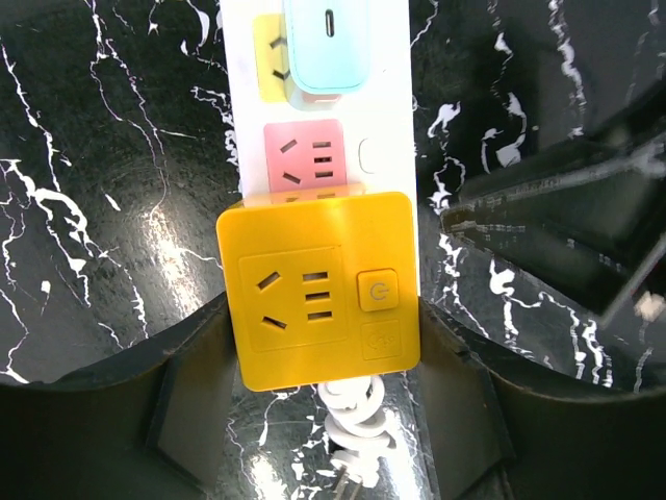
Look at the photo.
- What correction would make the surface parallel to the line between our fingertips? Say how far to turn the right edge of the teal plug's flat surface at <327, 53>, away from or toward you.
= Turn it toward me by 4 degrees.
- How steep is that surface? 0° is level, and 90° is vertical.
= 6 degrees.
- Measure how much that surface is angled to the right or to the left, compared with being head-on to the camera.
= To the right by 3 degrees.
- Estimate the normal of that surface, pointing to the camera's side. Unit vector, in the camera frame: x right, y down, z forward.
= [0.07, 0.26, -0.96]
